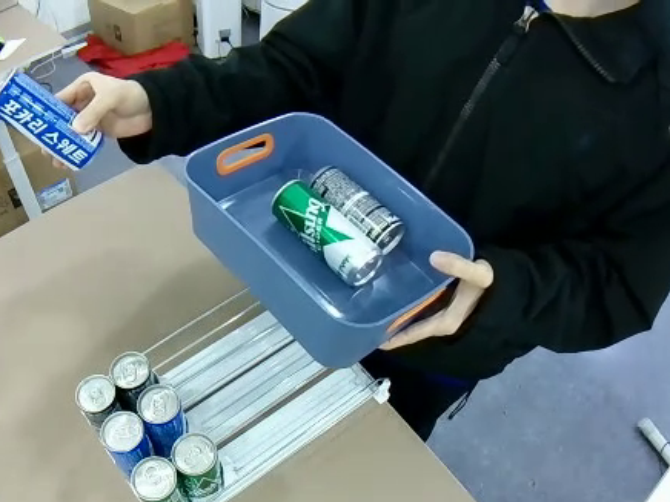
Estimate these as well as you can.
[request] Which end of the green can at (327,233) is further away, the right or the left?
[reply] left
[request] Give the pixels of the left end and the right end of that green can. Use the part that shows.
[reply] (280,189) and (374,277)
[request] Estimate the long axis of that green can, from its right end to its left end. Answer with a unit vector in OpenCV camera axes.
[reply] (-0.66, -0.63, 0.40)
